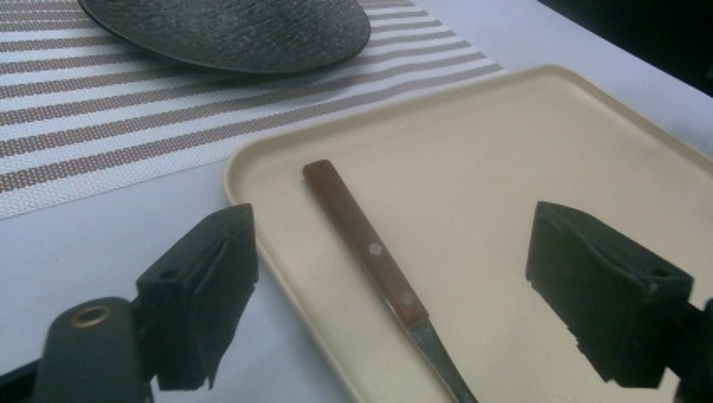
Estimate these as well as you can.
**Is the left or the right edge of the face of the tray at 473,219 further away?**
Right.

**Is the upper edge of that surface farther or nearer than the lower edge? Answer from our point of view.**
Farther.

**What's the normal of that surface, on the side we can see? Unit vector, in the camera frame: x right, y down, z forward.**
[0.24, -0.63, -0.74]

